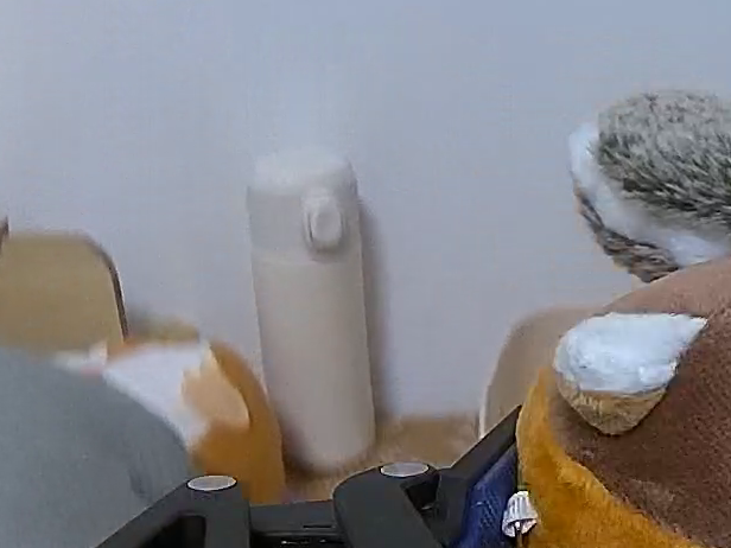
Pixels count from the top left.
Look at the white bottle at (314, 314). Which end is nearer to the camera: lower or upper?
upper
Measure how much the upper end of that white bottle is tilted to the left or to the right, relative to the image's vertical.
7° left
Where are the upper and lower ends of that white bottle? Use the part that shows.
(301, 153) and (338, 475)
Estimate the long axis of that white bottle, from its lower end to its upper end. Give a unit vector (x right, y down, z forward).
(-0.07, -0.92, -0.39)
